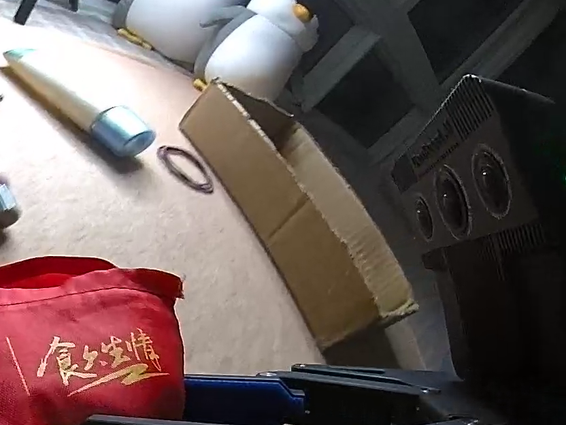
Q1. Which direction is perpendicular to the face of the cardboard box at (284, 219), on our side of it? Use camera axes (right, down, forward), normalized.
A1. [-0.50, -0.03, -0.87]

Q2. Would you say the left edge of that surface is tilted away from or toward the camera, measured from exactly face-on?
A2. Away

